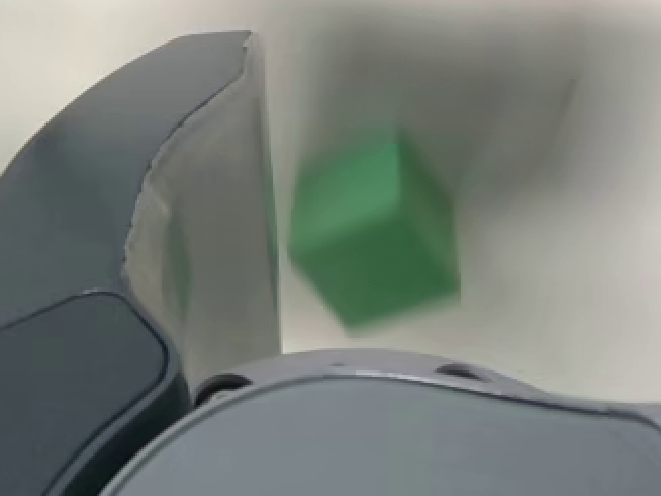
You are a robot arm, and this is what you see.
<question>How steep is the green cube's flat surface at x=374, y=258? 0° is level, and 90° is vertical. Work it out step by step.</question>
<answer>Normal (right, down, forward): [-0.08, 0.66, -0.75]
Up: [-0.05, 0.67, -0.74]
Result: 2 deg.</answer>
